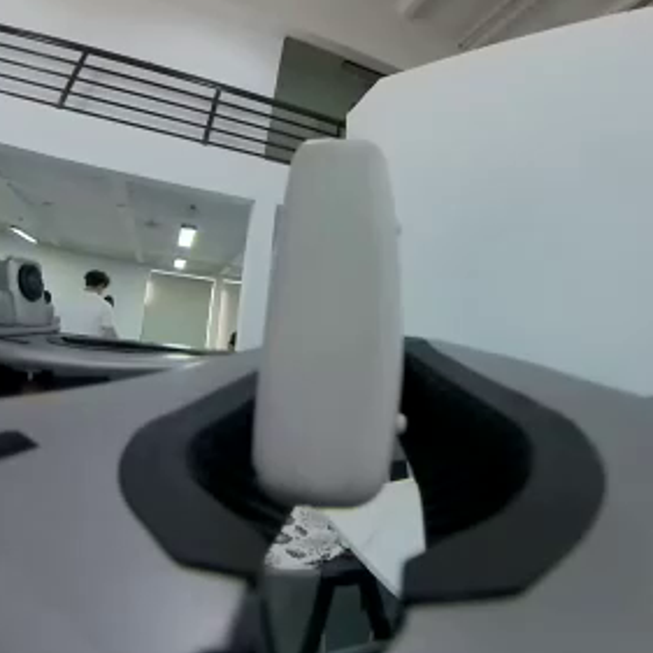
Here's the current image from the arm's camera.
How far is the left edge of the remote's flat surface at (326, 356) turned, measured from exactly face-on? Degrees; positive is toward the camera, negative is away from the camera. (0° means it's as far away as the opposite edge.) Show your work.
Normal (right, down, forward): [-0.03, -0.13, -0.99]
Result: -2
